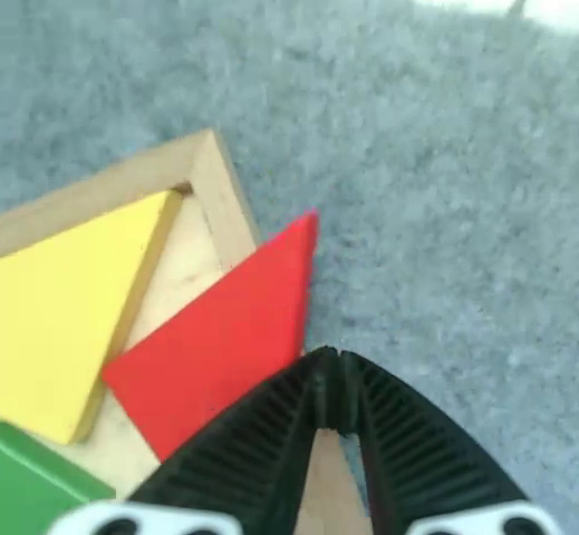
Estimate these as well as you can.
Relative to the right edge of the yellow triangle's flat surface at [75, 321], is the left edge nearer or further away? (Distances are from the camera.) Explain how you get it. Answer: Normal (right, down, forward): x=-0.21, y=0.05, z=-0.98
Result: Further away.
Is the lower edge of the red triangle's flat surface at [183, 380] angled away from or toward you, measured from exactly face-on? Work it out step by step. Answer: Normal (right, down, forward): x=-0.25, y=0.11, z=-0.96
Result: Away.
